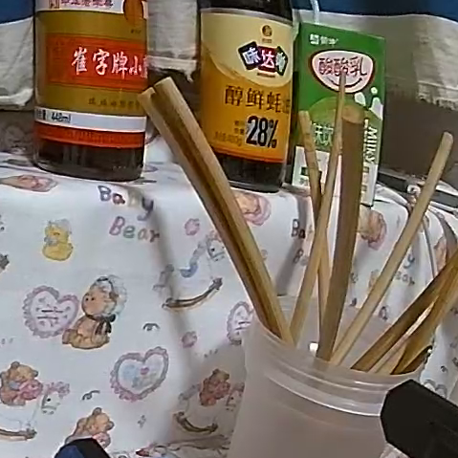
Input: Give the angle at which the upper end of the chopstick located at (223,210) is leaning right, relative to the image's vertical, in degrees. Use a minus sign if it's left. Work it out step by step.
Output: Ends: upper (151,86); lower (281,340)
Result: -27
